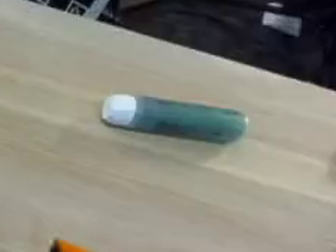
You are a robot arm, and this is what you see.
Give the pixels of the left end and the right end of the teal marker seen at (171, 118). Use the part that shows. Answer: (103, 107) and (246, 130)
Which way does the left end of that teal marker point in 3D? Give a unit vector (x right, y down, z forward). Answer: x=-0.86, y=-0.18, z=-0.47
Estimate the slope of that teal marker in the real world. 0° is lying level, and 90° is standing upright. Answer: 0 deg
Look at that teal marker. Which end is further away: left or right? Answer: right
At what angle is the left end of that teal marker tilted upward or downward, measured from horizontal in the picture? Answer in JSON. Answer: {"direction": "up", "degrees": 9}
